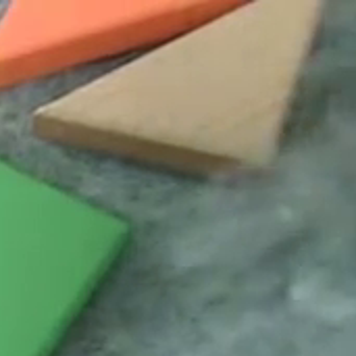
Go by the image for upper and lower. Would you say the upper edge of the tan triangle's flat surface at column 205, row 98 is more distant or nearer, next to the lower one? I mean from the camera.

More distant.

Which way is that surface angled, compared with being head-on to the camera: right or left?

Right.

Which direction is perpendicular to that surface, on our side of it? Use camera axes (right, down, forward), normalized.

[0.16, -0.44, -0.88]

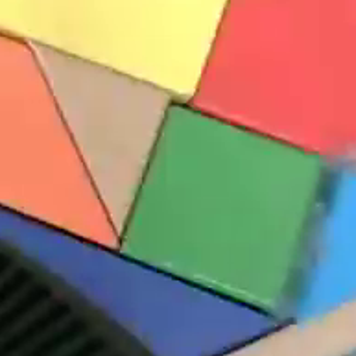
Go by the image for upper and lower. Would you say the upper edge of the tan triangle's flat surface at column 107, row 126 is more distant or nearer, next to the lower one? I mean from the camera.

More distant.

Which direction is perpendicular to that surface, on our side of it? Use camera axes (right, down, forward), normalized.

[0.20, -0.17, -0.97]

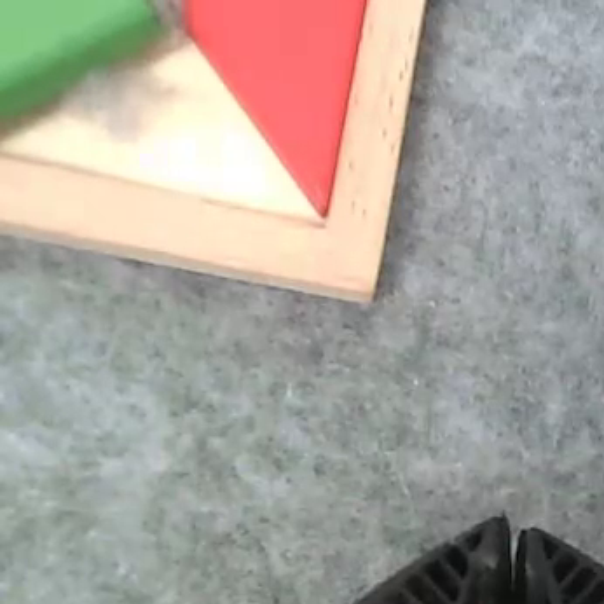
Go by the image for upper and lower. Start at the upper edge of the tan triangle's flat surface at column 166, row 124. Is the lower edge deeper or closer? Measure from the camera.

Closer.

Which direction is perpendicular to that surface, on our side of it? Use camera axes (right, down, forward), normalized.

[-0.06, -0.23, -0.97]

